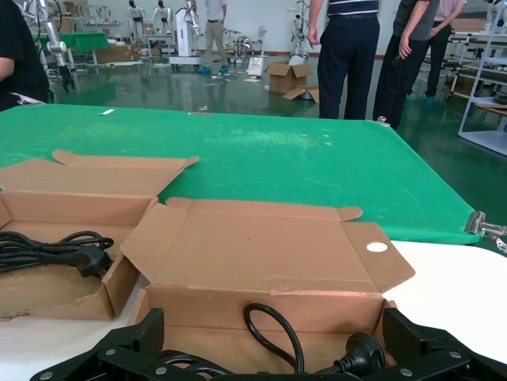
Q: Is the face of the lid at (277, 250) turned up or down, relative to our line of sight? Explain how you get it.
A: Normal (right, down, forward): (0.04, -0.93, -0.37)
Result: up
